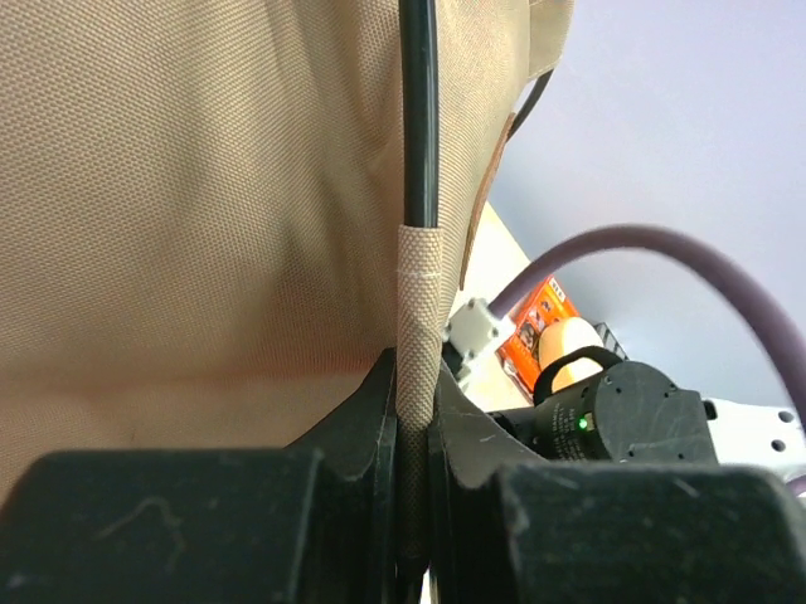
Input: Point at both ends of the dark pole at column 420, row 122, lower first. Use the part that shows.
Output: column 421, row 228 and column 420, row 0
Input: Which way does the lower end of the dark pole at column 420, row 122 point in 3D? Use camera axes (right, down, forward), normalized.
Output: (0.01, 0.99, 0.16)
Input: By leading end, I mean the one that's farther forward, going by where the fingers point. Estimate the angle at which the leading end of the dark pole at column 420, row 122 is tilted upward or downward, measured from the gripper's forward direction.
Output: Up by 49°.
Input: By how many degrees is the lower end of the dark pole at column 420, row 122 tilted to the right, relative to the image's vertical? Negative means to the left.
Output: 0
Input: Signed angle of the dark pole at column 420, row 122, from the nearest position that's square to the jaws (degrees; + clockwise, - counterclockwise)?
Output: 0
